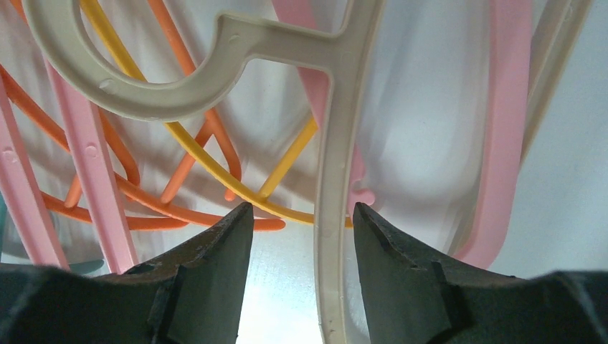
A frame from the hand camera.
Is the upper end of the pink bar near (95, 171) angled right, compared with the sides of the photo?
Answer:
No.
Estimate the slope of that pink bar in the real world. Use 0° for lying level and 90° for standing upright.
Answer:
4°.
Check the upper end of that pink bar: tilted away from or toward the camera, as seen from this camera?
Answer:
Toward the camera.
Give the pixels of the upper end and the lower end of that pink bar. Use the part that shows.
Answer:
(61, 60) and (126, 271)
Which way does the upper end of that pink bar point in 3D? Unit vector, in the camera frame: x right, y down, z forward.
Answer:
[-0.03, -0.93, -0.37]
